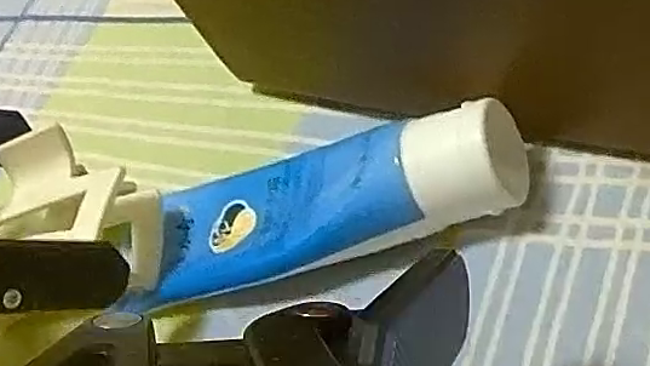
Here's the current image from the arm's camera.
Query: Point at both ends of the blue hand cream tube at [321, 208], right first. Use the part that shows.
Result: [524, 145] and [119, 269]
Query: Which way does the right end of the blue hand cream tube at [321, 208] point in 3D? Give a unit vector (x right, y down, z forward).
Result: (0.80, -0.26, -0.55)
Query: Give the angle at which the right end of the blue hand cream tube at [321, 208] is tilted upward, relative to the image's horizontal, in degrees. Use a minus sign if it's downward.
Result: 17
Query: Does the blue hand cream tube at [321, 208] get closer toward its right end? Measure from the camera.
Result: yes
